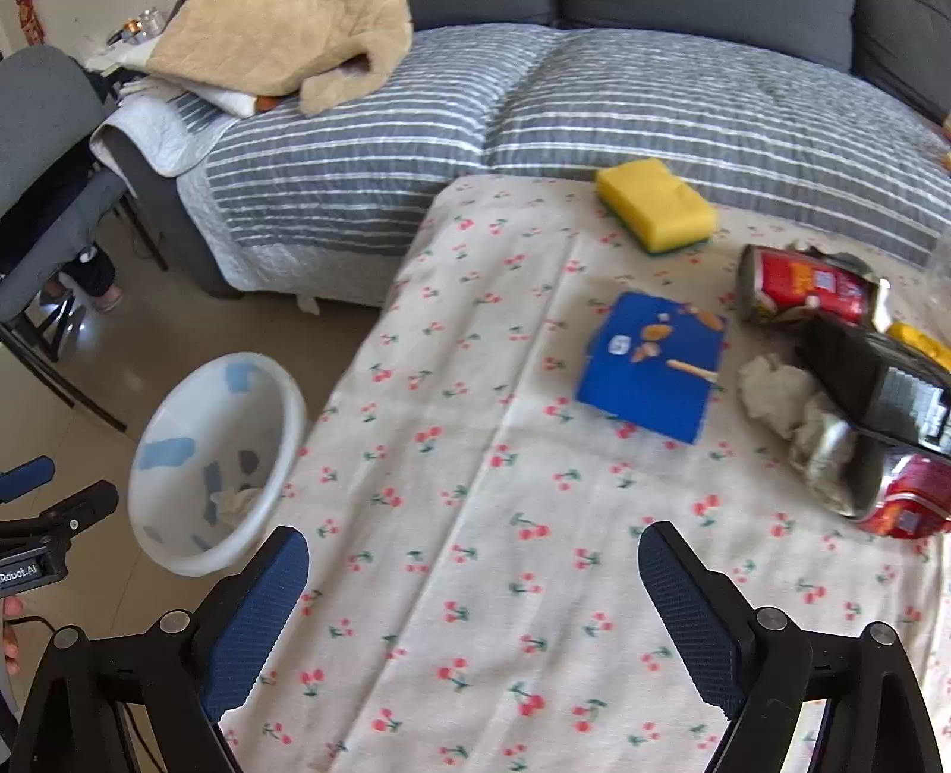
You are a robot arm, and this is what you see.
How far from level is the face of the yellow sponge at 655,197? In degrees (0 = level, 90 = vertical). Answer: 4°.
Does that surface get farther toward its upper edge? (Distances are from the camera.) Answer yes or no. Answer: Yes.
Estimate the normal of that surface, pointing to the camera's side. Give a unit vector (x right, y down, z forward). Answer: (-0.16, -0.48, -0.86)
